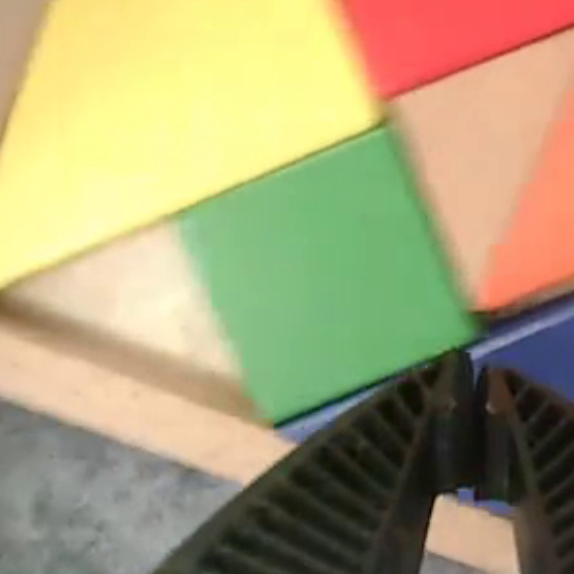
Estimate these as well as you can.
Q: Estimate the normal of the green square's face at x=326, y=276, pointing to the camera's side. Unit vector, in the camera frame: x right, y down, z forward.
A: [-0.23, 0.20, -0.95]
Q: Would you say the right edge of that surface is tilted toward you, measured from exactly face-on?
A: Yes.
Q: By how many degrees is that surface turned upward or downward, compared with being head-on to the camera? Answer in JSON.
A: {"direction": "down", "degrees": 11}
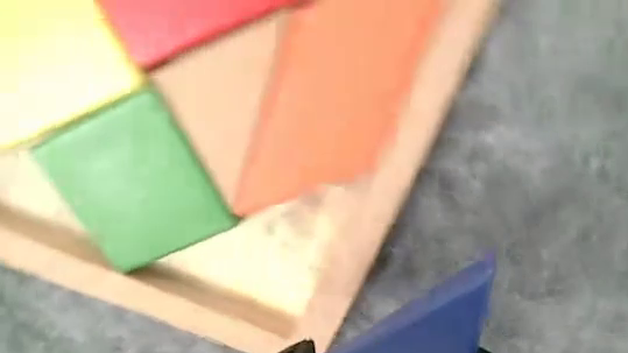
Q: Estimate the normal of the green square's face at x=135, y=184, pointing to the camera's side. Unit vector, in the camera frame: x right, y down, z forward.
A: [-0.10, 0.32, -0.94]
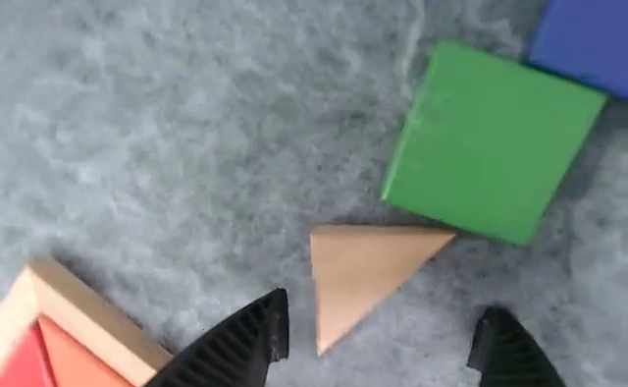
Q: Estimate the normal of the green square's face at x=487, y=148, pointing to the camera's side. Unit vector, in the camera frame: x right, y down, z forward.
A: [-0.16, 0.24, -0.96]
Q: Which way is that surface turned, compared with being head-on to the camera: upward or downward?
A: Down.
